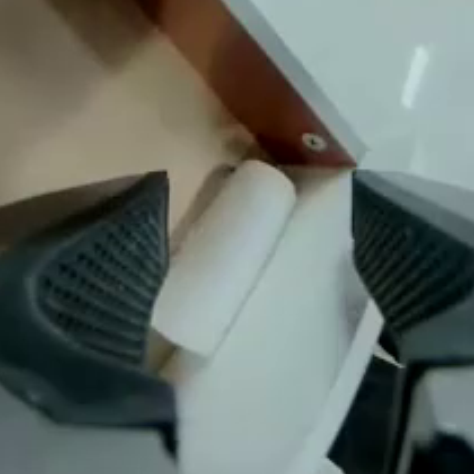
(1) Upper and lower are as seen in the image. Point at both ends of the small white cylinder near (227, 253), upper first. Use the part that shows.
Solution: (278, 170) and (169, 340)
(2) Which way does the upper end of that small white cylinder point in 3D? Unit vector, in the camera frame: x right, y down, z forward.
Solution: (0.53, -0.84, 0.13)
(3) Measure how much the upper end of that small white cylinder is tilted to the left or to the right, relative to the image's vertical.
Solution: to the right by 33°
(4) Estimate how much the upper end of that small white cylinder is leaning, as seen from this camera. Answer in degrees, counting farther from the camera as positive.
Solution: 5
